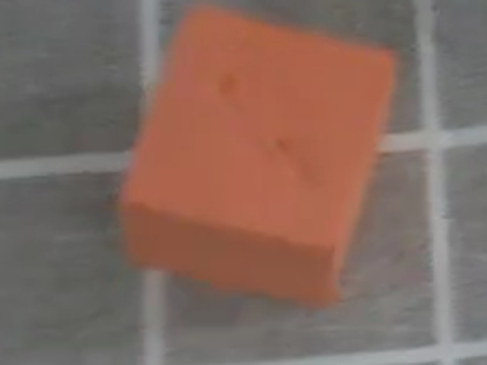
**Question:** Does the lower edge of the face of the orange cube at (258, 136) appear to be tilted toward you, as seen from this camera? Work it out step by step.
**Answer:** Normal (right, down, forward): (-0.01, -0.37, -0.93)
Result: Yep

